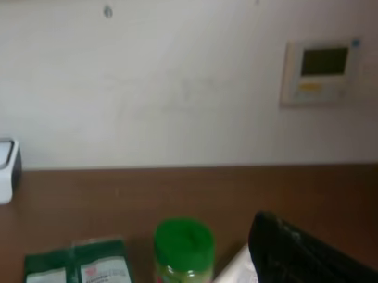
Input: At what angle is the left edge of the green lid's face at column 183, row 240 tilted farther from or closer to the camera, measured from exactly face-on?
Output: closer to the camera by 7°
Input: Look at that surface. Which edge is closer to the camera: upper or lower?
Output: the lower edge
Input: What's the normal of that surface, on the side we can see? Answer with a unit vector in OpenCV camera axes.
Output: [0.06, -0.88, -0.46]
